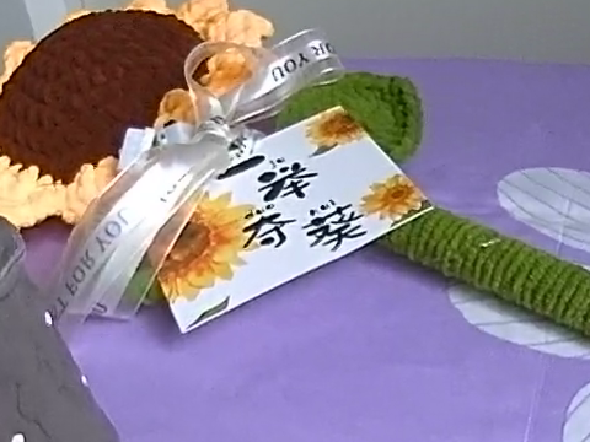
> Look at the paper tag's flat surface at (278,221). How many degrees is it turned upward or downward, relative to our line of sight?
46 degrees up
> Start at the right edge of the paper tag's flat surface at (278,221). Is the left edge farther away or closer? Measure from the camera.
farther away
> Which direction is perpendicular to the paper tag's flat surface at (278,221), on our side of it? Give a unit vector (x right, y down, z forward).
(-0.22, -0.70, -0.68)
